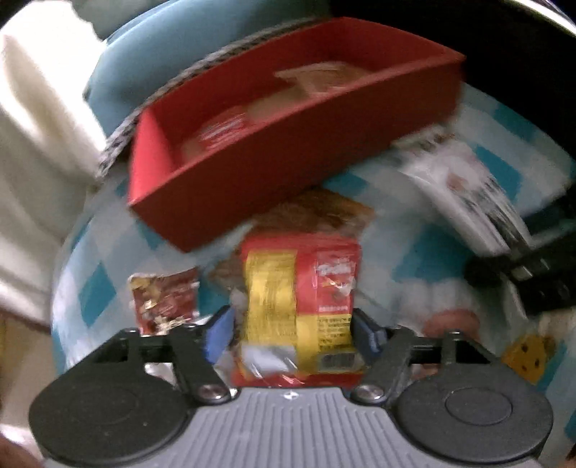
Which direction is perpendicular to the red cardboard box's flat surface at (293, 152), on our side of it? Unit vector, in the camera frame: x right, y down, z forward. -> [0.39, 0.75, -0.53]
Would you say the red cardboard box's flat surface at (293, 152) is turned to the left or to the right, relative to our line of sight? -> Right
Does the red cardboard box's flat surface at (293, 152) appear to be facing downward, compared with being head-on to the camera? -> Yes
